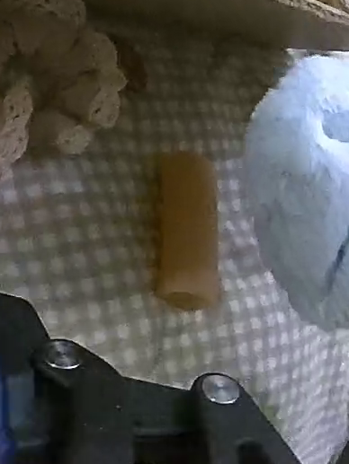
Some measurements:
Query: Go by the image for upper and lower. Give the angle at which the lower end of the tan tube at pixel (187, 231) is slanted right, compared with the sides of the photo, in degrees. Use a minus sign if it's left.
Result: 0
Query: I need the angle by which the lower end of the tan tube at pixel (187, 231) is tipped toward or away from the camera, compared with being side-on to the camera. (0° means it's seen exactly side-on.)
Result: Toward by 25°.
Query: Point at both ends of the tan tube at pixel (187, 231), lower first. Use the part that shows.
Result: (184, 310) and (185, 151)
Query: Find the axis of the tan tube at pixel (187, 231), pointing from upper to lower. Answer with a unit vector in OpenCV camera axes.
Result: x=0.01, y=0.91, z=-0.41
